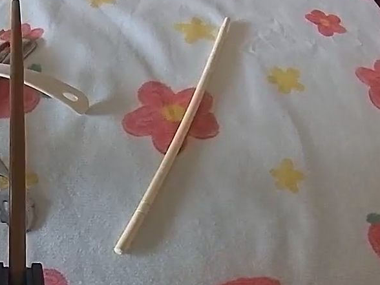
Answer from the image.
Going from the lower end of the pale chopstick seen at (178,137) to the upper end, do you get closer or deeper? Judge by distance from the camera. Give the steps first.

Ends: upper (228,17); lower (119,255)
Axis, lower to upper (right, down, forward): x=0.34, y=-0.73, z=0.59
Result: deeper

